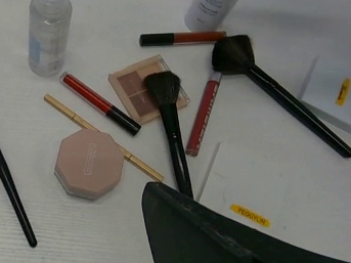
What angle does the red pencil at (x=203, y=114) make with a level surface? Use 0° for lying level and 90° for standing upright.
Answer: 1 deg
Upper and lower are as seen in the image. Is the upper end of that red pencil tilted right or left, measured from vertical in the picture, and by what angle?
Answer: 17 deg right
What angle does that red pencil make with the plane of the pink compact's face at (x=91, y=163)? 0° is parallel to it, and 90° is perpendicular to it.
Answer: 1 deg
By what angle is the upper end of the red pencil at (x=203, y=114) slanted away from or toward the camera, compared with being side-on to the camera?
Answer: 32 deg away from the camera
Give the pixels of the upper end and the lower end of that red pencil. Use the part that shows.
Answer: (x=216, y=71) and (x=190, y=155)
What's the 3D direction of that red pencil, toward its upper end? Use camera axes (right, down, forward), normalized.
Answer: (0.27, -0.84, 0.47)
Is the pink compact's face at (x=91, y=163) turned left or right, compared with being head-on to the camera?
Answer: Right
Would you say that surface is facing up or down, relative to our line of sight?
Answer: Up
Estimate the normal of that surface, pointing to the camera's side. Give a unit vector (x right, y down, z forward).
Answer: (0.32, -0.37, -0.87)
